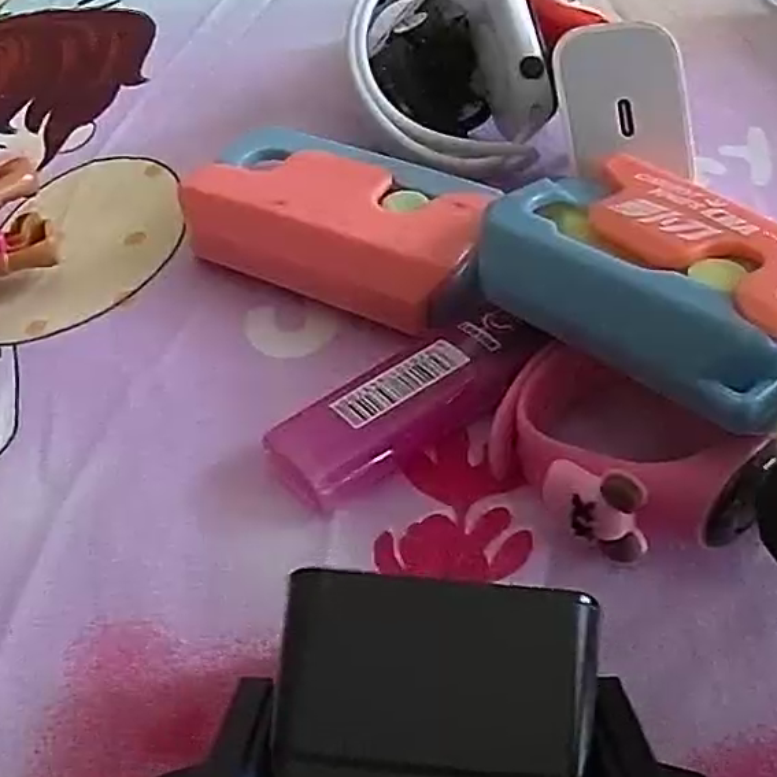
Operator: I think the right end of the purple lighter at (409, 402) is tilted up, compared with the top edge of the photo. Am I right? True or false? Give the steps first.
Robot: Ends: right (537, 324); left (282, 482)
Result: true
